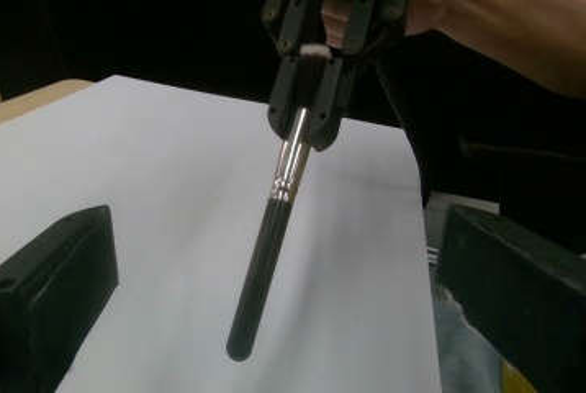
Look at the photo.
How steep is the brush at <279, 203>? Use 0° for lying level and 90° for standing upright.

46 degrees.

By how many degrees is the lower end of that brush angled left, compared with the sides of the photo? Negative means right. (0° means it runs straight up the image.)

14

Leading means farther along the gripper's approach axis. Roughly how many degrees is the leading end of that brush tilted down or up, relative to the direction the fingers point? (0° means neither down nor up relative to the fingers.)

Up by 65 degrees.

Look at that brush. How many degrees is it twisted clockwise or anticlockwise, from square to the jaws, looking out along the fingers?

Clockwise by 17 degrees.

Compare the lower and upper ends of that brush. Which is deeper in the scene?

Upper.

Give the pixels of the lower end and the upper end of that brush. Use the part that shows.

<238, 361> and <320, 44>

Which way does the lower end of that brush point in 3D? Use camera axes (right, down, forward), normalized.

[-0.24, 0.96, -0.17]

